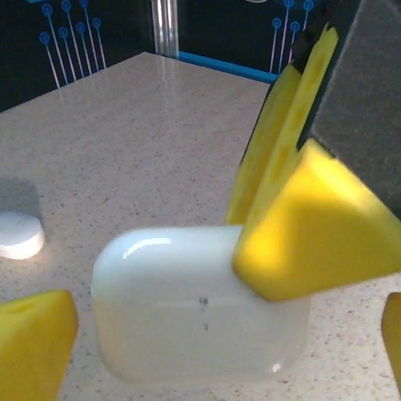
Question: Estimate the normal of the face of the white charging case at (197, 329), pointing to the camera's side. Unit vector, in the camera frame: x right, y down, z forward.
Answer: x=0.01, y=0.23, z=-0.97

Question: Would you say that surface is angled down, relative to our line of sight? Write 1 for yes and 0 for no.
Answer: 1

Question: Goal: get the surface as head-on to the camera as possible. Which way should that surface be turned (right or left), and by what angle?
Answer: Turn it left by 1 degree.

